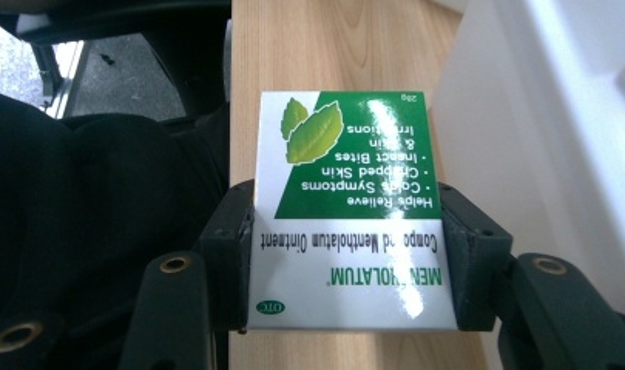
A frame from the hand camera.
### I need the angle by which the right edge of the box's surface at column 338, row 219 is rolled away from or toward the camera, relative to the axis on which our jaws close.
1° toward the camera

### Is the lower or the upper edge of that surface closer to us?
the lower edge

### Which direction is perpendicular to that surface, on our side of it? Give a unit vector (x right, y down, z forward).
x=0.00, y=-0.36, z=-0.93

